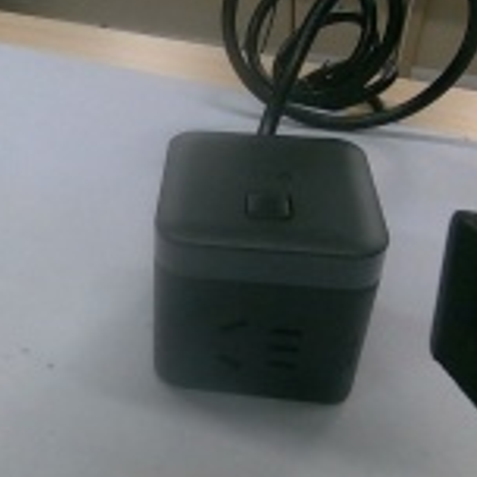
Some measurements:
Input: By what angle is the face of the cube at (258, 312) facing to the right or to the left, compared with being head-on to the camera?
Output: 0 degrees
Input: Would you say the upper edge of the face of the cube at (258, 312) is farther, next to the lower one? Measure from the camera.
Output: No
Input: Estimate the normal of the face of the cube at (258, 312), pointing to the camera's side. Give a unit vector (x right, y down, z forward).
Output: (-0.01, 0.59, -0.80)
